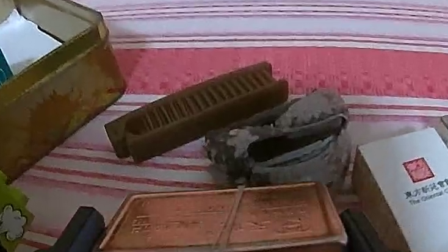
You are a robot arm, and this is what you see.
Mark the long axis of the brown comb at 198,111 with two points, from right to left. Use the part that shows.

284,75 and 112,148

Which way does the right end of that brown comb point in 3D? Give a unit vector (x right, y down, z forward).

(0.88, -0.39, 0.27)

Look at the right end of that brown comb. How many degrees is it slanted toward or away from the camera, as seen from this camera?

14° away from the camera.

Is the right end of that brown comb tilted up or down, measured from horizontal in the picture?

Up.

